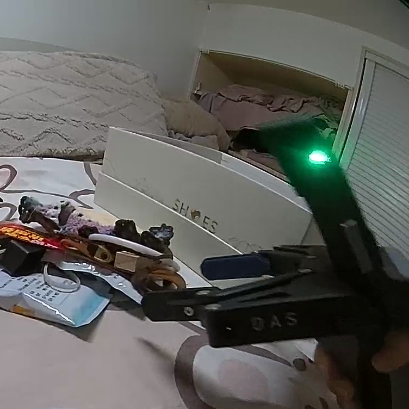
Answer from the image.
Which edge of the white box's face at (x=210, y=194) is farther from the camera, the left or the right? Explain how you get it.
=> Normal (right, down, forward): [-0.61, -0.06, -0.79]
Result: Left
